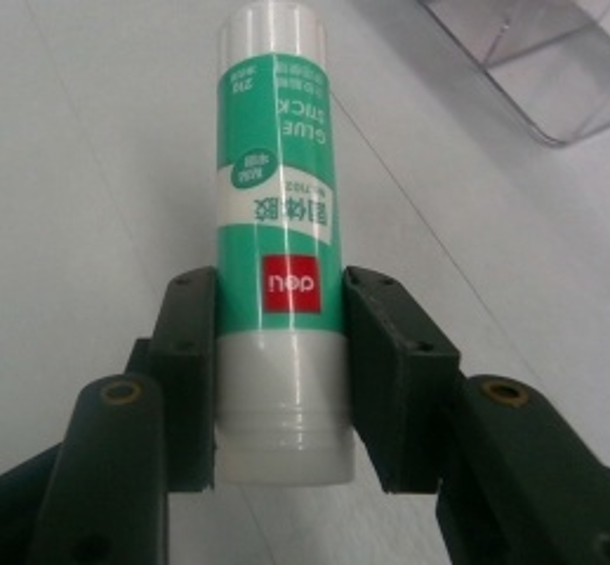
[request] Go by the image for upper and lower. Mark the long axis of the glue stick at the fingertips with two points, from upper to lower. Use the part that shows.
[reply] x=272, y=2 and x=283, y=483
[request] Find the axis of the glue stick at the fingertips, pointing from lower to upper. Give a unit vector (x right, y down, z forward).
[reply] [-0.03, -0.98, 0.22]
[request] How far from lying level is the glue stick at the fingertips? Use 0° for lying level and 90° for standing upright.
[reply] 10 deg
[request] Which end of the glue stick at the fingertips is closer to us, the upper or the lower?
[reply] The lower end
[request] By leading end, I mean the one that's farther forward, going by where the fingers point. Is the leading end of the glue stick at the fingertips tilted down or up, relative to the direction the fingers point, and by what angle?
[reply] Up by 59 deg
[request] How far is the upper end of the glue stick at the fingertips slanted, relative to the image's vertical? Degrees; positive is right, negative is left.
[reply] -1
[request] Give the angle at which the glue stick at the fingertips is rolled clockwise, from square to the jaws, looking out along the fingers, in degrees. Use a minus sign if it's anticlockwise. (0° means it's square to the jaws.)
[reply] 0
